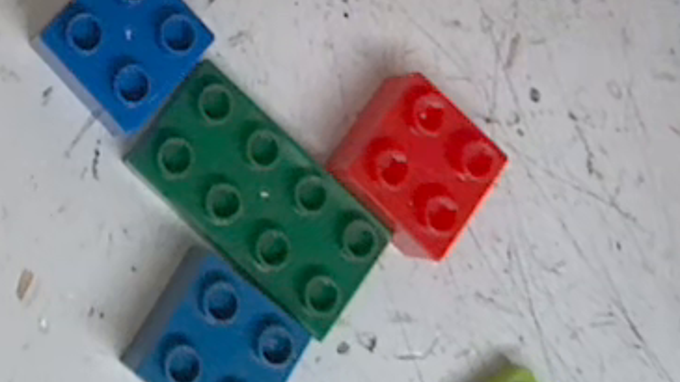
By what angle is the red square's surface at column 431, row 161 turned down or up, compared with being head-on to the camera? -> 1 deg up
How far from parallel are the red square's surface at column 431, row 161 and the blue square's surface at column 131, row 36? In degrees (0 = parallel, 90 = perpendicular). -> 2 deg
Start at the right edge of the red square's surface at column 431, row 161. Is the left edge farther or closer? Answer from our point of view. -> closer
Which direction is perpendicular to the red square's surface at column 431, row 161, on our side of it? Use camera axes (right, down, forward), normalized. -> x=0.23, y=0.00, z=-0.97
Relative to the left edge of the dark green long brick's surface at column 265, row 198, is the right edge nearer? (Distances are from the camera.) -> no
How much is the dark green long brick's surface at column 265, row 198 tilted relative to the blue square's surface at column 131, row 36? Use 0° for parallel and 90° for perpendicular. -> 2 deg
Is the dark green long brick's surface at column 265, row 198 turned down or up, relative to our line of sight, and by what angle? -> 2 deg down
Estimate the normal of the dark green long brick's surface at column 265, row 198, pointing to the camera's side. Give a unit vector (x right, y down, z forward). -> x=0.29, y=0.03, z=-0.96
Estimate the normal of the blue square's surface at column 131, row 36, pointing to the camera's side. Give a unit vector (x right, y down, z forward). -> x=0.25, y=0.01, z=-0.97
